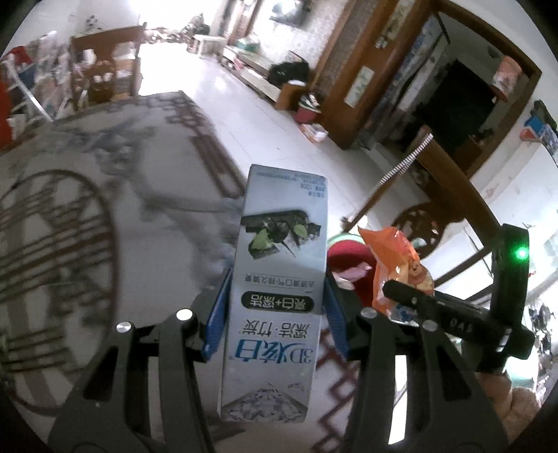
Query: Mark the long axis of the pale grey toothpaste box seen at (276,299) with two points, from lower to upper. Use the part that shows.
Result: (257,426) and (292,168)
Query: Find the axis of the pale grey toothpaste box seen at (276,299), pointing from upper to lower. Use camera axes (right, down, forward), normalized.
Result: (-0.12, 0.94, -0.30)
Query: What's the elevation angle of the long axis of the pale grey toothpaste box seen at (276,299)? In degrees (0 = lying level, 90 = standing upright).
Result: 19°
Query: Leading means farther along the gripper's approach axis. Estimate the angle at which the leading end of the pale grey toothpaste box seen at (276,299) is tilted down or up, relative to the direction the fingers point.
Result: Up by 55°
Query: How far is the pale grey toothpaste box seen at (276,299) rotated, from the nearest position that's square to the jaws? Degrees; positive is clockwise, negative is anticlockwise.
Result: 9
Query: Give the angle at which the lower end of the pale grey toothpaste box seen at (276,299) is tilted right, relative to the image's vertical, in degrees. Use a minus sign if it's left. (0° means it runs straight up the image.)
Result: -8
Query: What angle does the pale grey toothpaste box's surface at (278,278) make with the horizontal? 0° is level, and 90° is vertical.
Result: 22°
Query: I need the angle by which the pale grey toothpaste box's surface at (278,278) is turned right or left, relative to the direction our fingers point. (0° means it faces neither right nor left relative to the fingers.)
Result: Right by 8°
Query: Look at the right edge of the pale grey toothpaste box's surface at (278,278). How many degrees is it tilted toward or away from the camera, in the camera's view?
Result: Away by 7°
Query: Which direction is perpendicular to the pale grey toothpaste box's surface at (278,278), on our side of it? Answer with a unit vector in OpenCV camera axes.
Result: (0.13, -0.28, -0.95)
